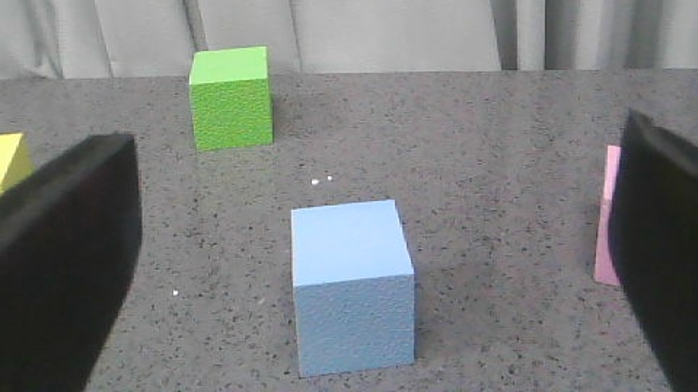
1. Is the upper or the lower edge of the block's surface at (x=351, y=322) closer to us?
Upper.
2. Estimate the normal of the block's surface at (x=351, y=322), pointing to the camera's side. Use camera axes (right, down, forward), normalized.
(0.10, 0.60, -0.79)
